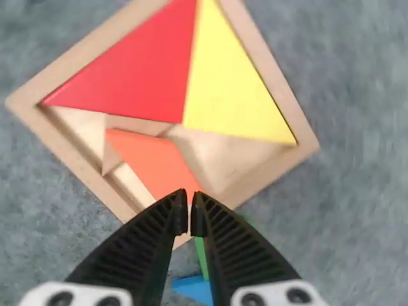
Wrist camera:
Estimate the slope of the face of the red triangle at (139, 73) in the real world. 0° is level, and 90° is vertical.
0 degrees
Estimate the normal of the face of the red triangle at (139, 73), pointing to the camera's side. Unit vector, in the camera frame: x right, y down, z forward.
[0.17, 0.31, -0.93]
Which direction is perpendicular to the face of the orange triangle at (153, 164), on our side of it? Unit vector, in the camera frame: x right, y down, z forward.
[0.22, 0.32, -0.92]
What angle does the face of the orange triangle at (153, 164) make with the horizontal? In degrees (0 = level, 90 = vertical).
3 degrees
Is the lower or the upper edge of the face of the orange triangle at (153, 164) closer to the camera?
Upper
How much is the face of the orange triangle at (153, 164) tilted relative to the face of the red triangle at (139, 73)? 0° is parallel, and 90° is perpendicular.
3 degrees
